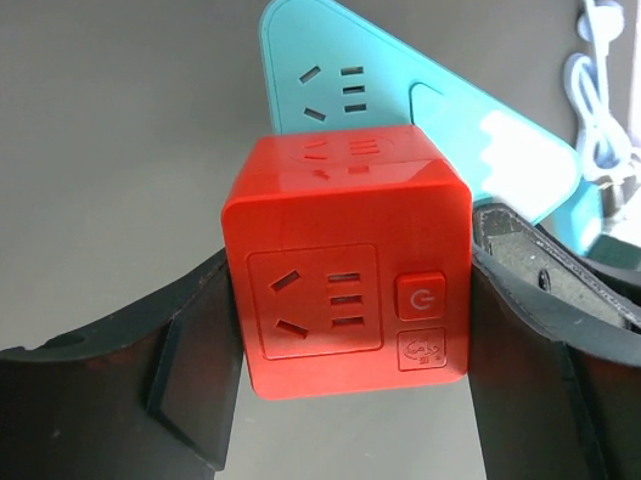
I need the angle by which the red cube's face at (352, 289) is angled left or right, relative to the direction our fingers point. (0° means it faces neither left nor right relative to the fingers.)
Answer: 6 deg right.
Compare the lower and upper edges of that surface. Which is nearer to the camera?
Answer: Upper.
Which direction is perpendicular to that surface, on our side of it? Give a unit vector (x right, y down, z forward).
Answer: [0.01, 0.43, -0.90]
